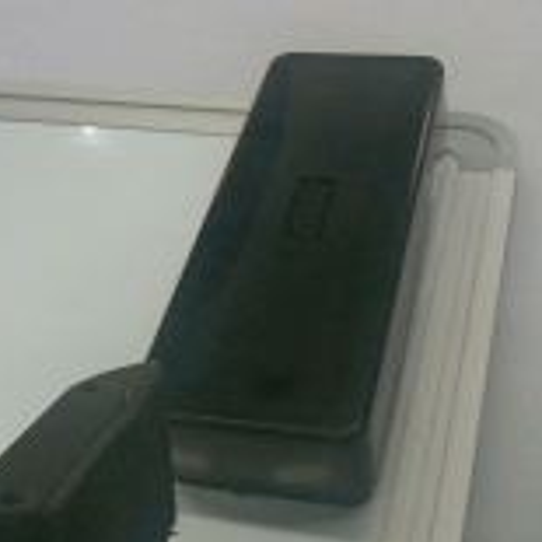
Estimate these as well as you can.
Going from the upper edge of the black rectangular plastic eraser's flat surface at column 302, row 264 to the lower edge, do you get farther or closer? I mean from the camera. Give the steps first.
Normal (right, down, forward): x=-0.15, y=-0.68, z=-0.72
Result: Closer
